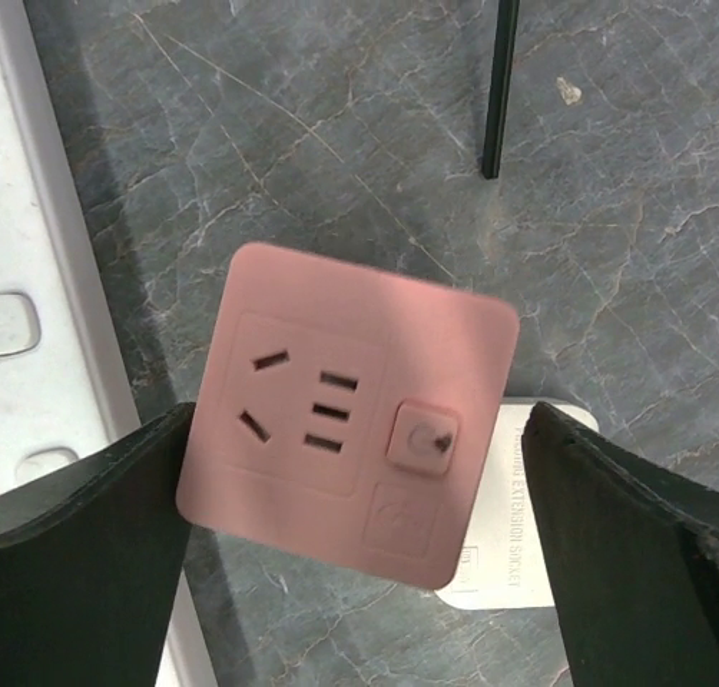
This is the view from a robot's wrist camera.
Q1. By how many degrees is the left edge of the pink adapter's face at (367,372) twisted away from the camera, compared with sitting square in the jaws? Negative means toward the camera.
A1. 3

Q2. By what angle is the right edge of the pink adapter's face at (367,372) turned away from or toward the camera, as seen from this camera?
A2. 4° toward

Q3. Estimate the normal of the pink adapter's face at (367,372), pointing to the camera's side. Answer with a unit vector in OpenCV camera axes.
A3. x=-0.08, y=-0.02, z=-1.00

